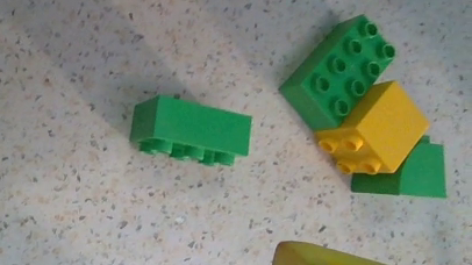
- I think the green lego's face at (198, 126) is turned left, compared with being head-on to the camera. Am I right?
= no
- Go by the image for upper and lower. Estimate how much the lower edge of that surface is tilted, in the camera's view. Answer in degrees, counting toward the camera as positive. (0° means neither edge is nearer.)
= 7
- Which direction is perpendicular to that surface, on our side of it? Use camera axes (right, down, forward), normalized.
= x=0.51, y=-0.10, z=-0.85
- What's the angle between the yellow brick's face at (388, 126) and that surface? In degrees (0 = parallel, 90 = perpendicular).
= 0 deg
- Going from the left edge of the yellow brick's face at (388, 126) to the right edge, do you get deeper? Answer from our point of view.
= yes
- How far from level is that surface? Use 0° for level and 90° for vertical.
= 1 deg
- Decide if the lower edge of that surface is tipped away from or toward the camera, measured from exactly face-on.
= toward
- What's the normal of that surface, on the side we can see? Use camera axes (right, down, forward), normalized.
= x=0.51, y=-0.10, z=-0.85
